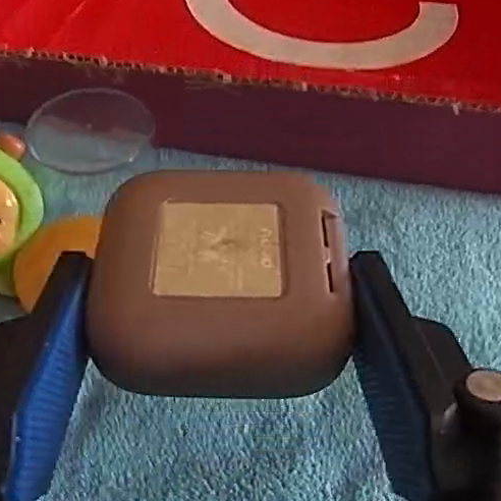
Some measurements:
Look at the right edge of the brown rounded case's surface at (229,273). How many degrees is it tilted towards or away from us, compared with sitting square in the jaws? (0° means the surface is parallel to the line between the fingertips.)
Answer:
Towards by 2 deg.
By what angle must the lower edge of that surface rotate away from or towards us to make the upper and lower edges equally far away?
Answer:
Turn it away from us by 31 deg.
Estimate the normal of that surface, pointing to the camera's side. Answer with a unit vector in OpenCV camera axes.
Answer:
x=0.02, y=-0.54, z=-0.84
